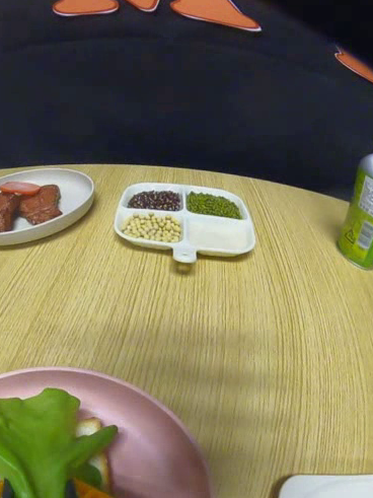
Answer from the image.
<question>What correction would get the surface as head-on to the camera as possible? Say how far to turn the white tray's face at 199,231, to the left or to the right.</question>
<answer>Turn it 6° to the left.</answer>
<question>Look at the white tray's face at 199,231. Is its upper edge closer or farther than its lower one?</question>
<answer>Farther.</answer>
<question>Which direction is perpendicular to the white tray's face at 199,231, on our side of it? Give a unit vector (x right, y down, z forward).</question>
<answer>[0.04, -0.80, -0.60]</answer>
